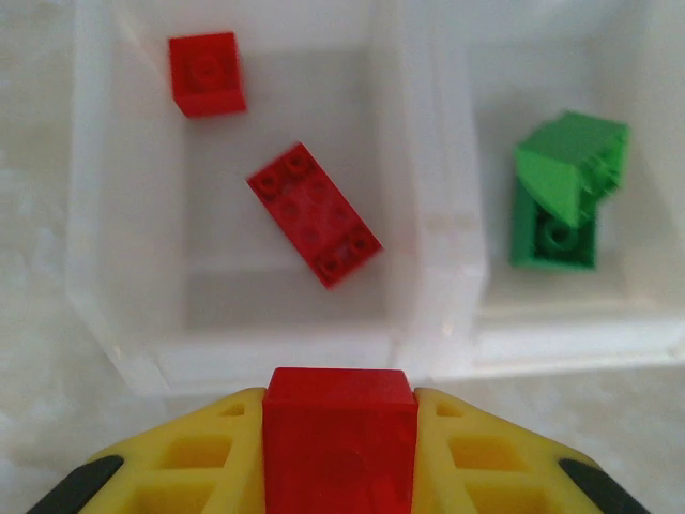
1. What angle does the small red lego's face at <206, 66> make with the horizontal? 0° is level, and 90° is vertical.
2 deg.
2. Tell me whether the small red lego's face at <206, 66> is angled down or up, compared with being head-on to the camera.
Up.
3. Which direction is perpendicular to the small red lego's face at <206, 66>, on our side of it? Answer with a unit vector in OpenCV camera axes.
[0.06, -0.12, -0.99]
